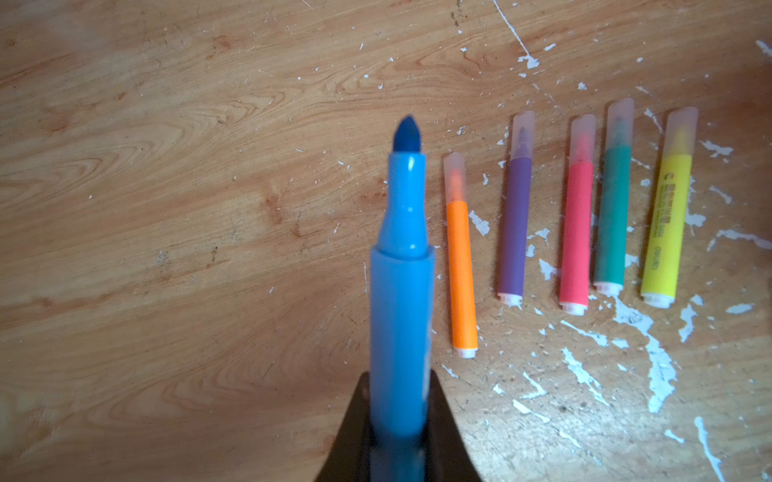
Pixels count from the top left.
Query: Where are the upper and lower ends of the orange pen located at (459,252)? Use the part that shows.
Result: (453,153) and (465,358)
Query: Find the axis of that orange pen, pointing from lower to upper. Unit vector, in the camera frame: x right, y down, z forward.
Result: x=0.00, y=-0.98, z=0.20
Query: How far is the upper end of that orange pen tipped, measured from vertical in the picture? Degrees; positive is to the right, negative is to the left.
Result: -3
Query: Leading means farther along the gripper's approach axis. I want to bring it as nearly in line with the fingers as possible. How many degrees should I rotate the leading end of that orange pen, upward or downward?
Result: turn it downward by 50°
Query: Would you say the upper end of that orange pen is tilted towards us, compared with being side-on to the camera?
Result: no
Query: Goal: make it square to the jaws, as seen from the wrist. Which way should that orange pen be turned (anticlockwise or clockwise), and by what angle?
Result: 0°
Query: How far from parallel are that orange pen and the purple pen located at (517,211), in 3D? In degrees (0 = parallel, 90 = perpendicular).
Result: 11°
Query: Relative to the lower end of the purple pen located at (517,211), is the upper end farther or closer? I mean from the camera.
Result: farther
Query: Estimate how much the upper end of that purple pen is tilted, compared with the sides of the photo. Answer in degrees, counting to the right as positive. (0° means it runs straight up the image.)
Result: 5
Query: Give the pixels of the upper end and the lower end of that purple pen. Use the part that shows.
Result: (525,111) and (509,306)
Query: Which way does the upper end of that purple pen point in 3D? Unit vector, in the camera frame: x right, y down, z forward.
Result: x=0.18, y=-0.97, z=0.18
